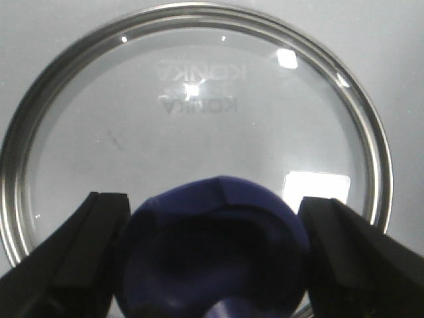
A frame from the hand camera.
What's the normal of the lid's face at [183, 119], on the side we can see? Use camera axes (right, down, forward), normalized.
[0.09, 0.23, -0.97]
